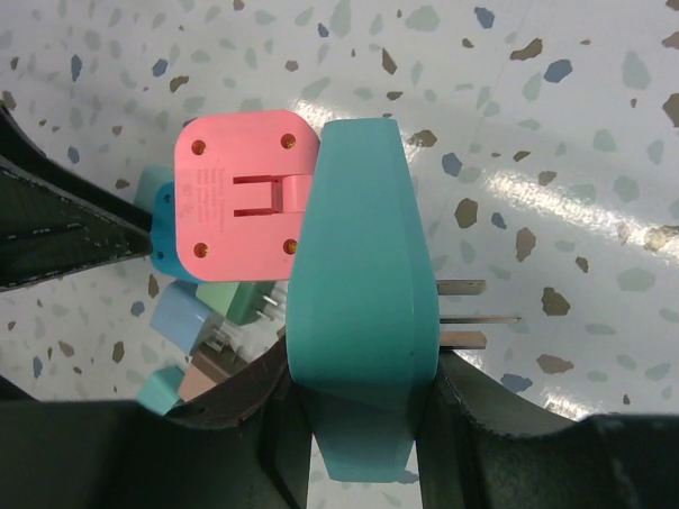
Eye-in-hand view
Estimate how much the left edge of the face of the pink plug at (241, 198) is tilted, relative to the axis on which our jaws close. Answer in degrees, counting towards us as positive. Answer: -8
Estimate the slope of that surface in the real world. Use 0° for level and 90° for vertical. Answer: 11°
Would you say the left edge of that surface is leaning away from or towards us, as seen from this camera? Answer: away
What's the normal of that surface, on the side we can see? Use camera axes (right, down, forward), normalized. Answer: (-0.20, -0.03, -0.98)
